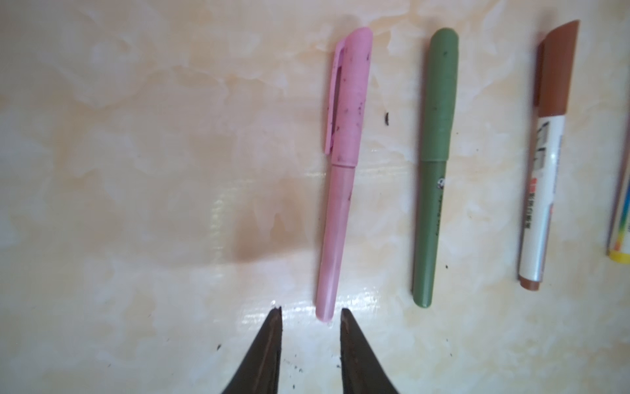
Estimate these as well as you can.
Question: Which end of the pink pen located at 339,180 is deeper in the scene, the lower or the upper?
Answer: lower

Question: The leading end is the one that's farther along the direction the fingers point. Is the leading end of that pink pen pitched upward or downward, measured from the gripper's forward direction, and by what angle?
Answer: 73° up

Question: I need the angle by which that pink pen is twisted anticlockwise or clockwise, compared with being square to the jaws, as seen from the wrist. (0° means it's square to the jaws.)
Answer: 5° clockwise

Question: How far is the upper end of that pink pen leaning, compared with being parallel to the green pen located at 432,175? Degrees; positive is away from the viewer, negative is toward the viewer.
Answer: 2

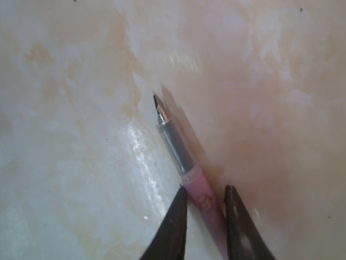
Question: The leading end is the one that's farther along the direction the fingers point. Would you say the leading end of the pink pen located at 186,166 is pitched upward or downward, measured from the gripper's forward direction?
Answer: up

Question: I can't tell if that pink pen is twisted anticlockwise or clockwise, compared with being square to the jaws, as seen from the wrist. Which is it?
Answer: anticlockwise

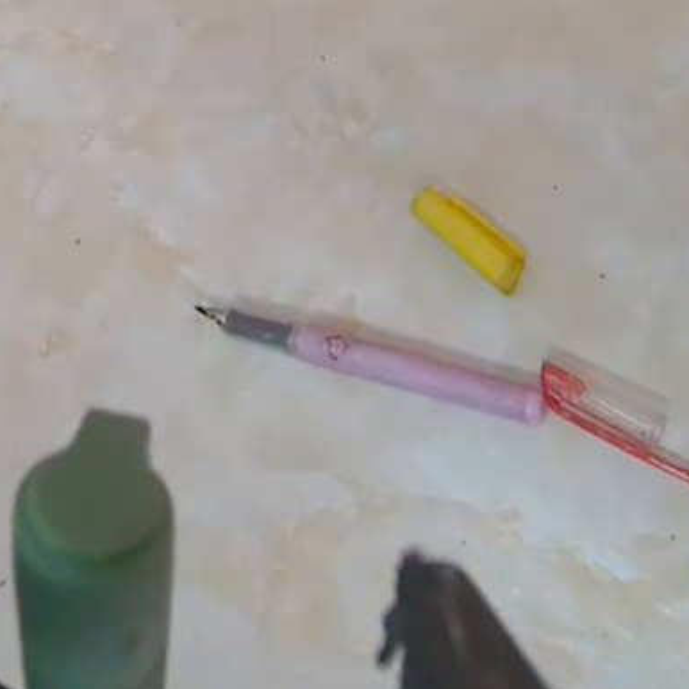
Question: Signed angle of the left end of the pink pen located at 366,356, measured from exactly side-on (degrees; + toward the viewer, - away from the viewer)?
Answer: -21

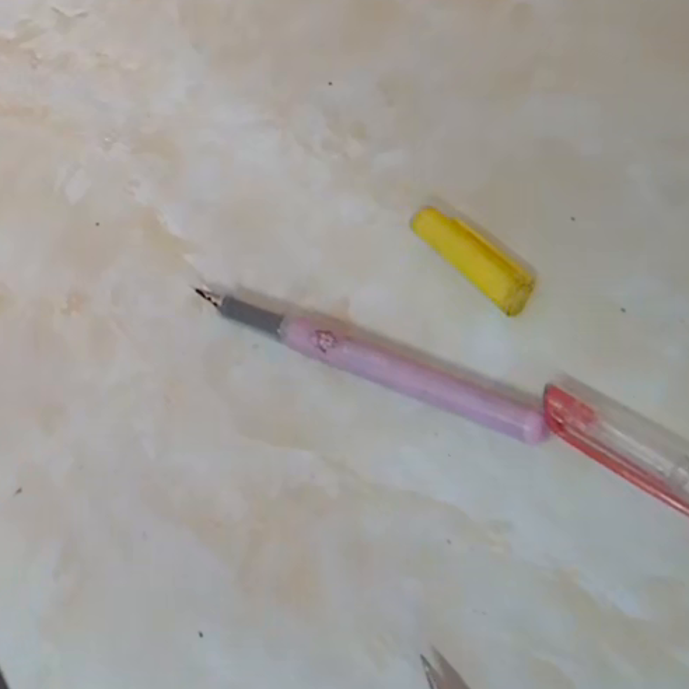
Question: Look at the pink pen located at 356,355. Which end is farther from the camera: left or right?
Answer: left

